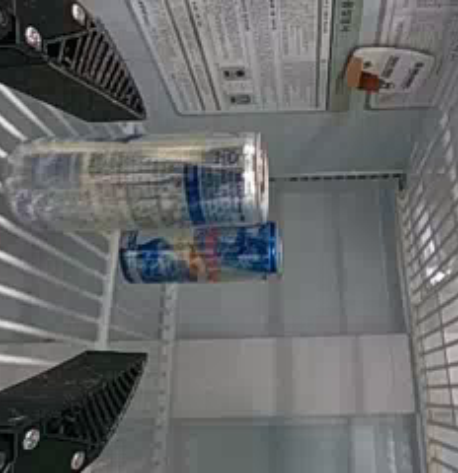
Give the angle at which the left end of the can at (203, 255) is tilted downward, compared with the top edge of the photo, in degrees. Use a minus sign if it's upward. 4
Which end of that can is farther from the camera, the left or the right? Left.
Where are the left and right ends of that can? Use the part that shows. (119, 261) and (281, 250)
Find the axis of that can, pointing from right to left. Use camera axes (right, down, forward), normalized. x=-0.99, y=0.07, z=0.16
